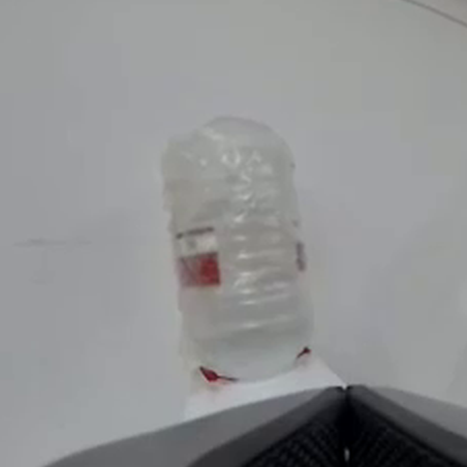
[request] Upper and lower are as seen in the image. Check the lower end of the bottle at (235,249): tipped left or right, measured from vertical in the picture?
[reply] right
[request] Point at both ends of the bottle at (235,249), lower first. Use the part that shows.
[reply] (260,379) and (218,118)
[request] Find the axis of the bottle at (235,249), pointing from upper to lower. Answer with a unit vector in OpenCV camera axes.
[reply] [0.15, 0.99, -0.03]
